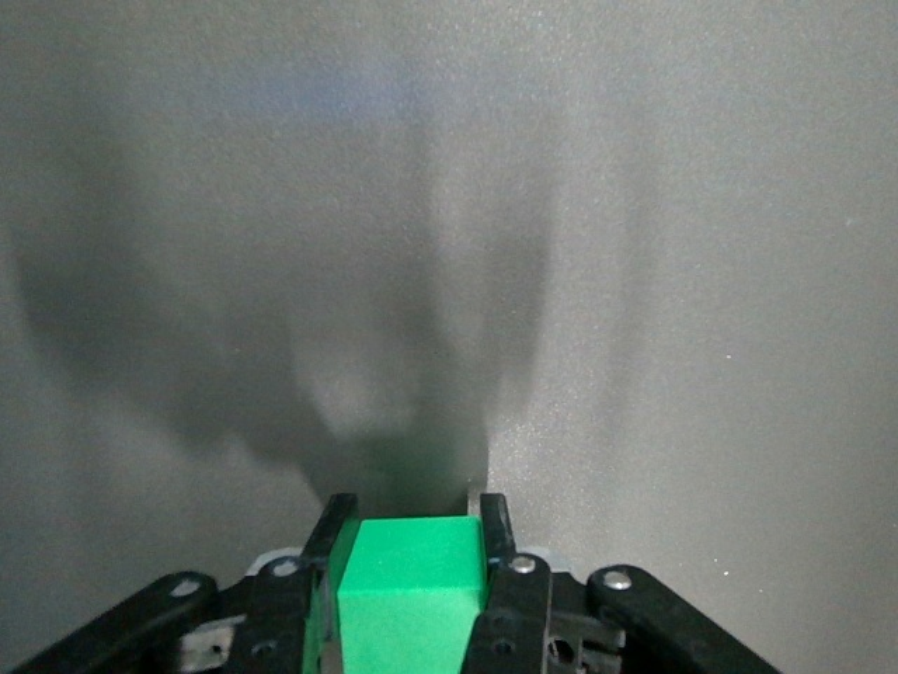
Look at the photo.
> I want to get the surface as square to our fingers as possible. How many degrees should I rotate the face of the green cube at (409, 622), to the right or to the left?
0°
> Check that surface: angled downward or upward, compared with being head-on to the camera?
Down
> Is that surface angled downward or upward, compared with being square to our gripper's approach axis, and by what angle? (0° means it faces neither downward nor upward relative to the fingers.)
7° down
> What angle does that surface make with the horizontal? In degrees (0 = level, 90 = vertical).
8°
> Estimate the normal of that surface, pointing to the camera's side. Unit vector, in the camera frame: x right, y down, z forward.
[0.00, 0.19, -0.98]
